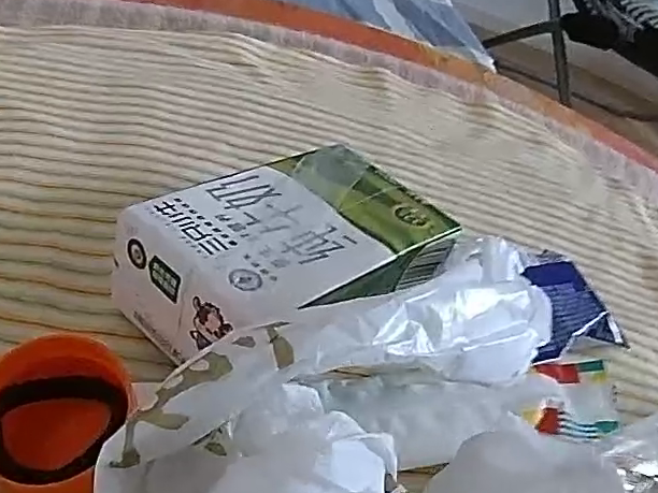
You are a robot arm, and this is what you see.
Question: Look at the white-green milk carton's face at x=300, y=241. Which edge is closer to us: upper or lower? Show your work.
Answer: Normal (right, down, forward): x=0.27, y=-0.79, z=-0.56
Result: lower

